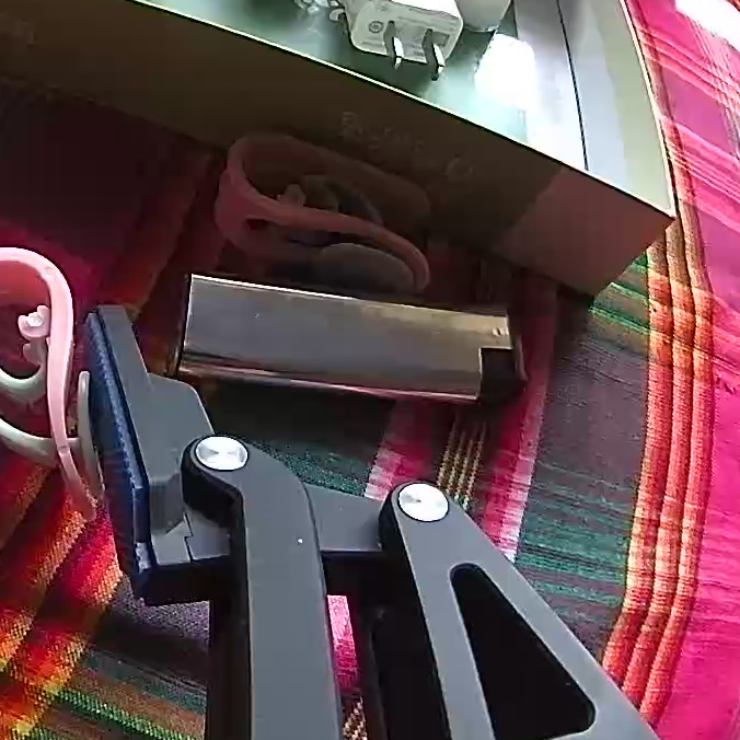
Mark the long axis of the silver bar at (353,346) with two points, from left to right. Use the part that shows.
(182,318) and (522,368)
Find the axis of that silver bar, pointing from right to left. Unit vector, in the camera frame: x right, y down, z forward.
(-0.92, -0.15, -0.36)
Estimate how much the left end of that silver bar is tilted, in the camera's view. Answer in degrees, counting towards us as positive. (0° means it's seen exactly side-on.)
21
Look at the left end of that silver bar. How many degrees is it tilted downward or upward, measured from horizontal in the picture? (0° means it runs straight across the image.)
8° up.
